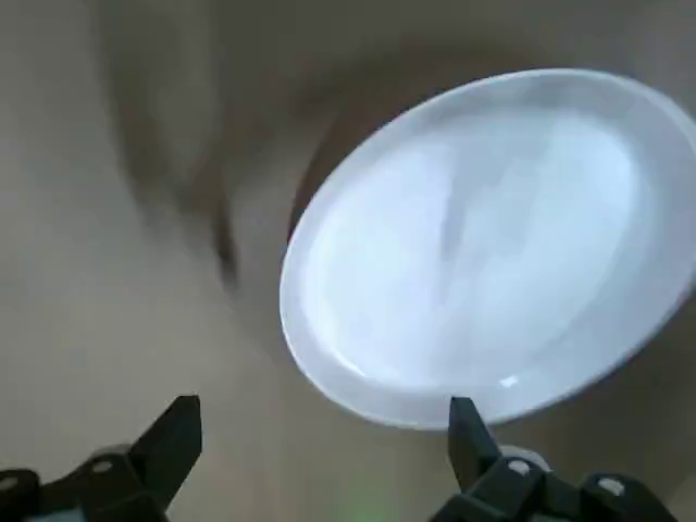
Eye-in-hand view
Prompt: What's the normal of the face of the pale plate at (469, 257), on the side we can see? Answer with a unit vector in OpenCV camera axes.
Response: [0.11, 0.54, -0.84]

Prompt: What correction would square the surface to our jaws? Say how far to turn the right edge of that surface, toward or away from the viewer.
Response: Turn it 7 degrees toward the viewer

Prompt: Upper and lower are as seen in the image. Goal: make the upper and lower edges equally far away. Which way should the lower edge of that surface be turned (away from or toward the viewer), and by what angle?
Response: Turn it 34 degrees toward the viewer

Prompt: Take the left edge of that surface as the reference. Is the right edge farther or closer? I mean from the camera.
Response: Farther

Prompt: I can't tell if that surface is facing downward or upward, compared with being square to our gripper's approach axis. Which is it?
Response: Down

